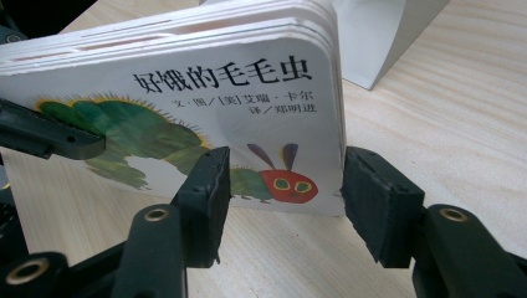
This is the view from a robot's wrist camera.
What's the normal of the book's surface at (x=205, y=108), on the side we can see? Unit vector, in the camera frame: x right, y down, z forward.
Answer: x=-0.20, y=0.81, z=-0.55
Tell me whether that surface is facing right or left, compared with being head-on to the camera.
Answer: left
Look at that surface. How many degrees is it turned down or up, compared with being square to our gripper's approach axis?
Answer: 38 degrees down
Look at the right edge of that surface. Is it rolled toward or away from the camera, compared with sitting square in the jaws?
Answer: toward
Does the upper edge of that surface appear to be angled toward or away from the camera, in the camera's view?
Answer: toward
